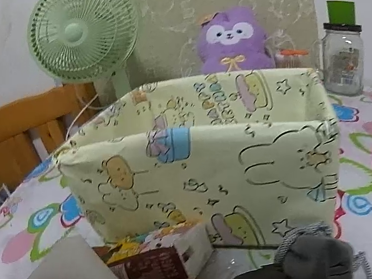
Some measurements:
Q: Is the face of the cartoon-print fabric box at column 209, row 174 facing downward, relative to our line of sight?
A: yes
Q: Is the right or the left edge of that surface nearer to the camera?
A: the right edge
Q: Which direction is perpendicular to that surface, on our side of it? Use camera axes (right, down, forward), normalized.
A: x=-0.25, y=0.44, z=-0.86
